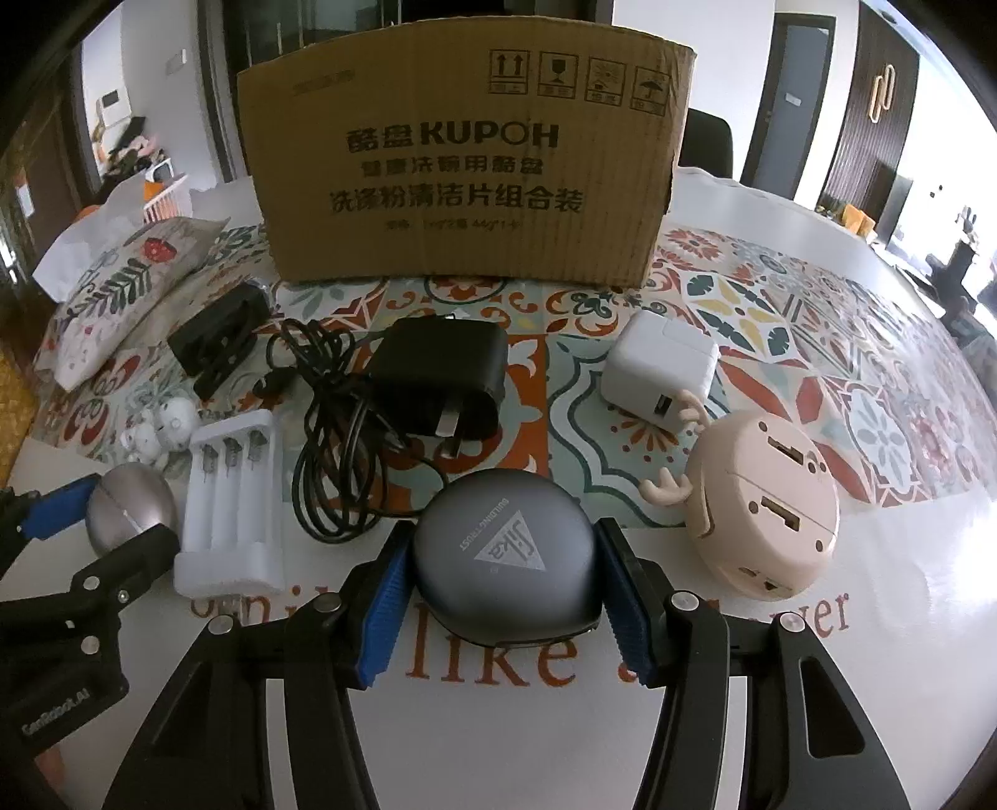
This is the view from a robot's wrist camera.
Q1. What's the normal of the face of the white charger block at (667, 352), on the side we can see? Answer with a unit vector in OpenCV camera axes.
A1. x=-0.02, y=-0.63, z=-0.77

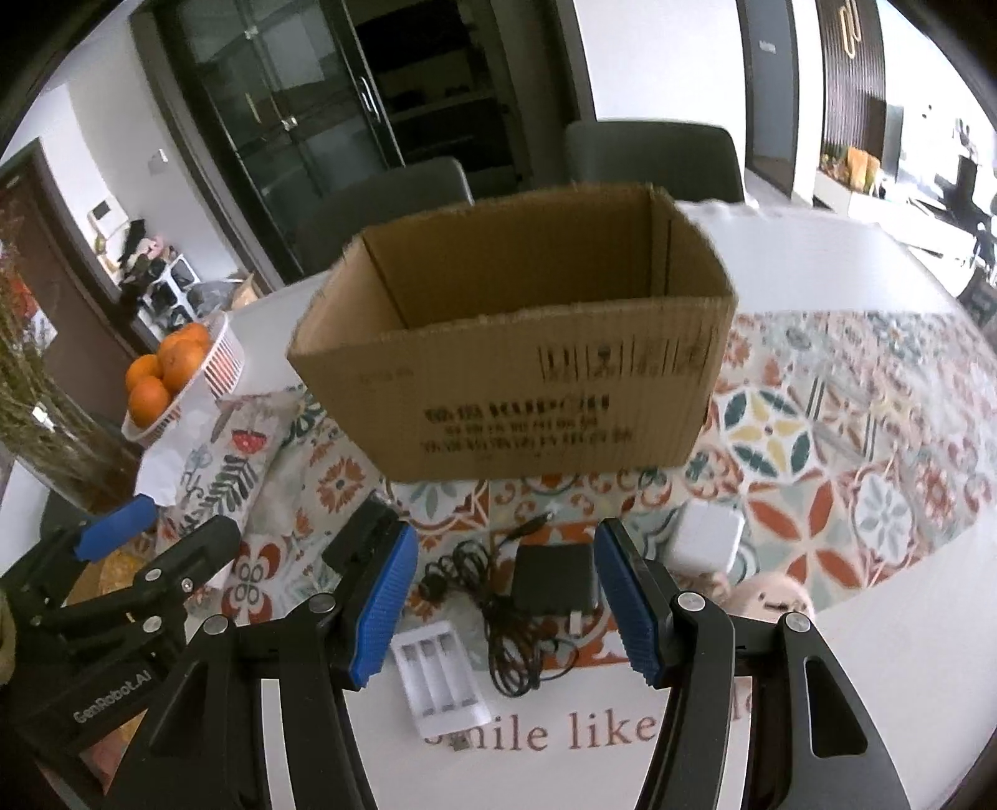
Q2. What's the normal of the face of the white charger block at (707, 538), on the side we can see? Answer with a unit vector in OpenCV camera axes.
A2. x=-0.26, y=-0.61, z=-0.75

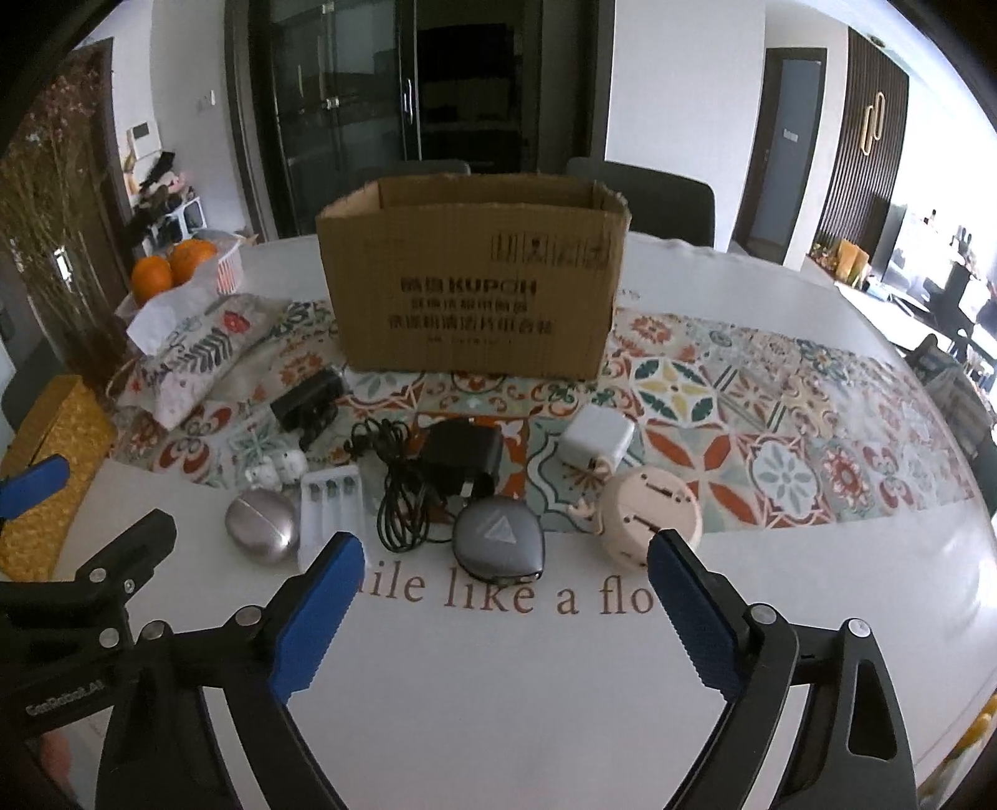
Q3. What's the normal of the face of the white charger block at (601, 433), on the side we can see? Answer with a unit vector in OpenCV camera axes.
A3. x=-0.03, y=-0.72, z=-0.70

